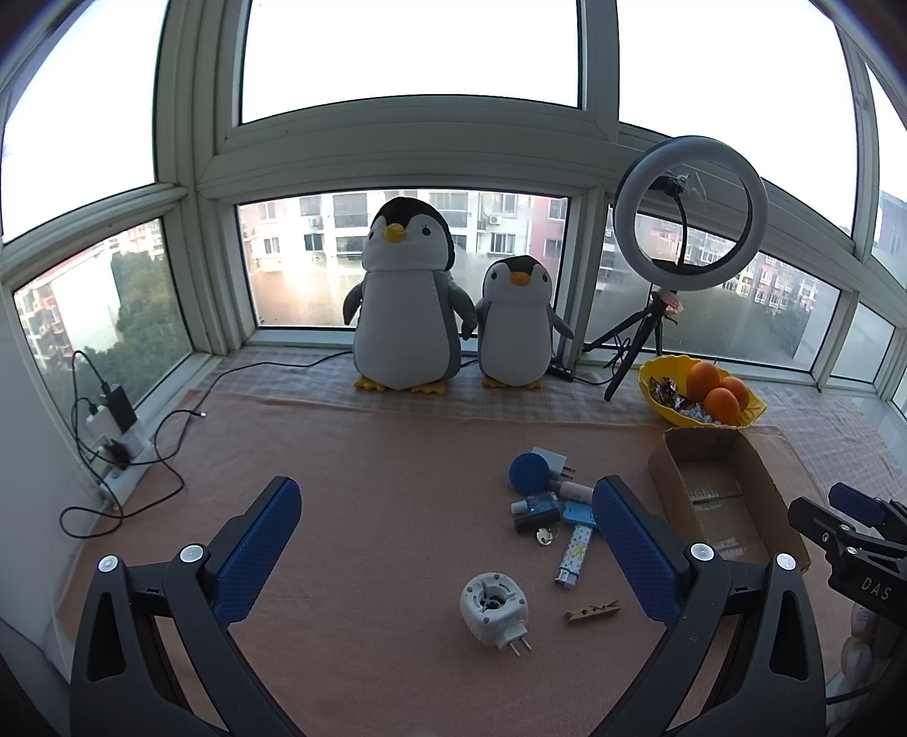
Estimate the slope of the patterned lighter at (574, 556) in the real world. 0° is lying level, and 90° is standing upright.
0 degrees
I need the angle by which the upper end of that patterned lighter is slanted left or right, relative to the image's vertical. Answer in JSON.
{"direction": "right", "degrees": 18}
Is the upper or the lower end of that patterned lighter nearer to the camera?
lower
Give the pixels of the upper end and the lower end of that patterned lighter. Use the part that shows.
(584, 524) and (563, 587)
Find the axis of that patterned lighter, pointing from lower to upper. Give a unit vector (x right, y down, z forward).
(0.46, -0.47, 0.75)
